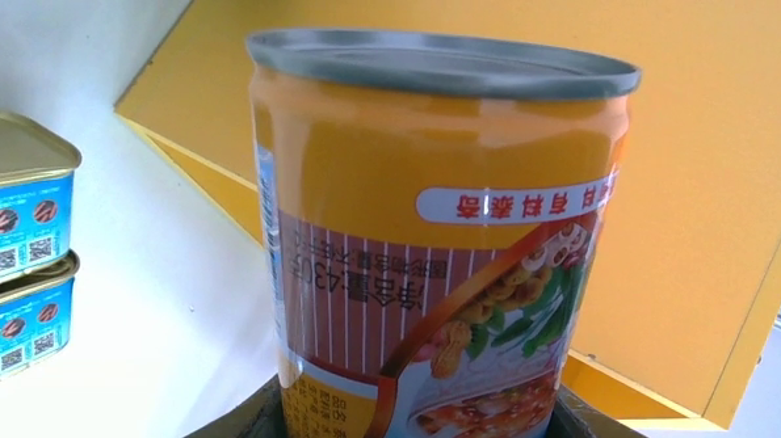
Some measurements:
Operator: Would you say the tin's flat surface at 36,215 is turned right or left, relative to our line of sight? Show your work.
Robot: Normal (right, down, forward): x=0.86, y=0.46, z=-0.23
Result: Right.
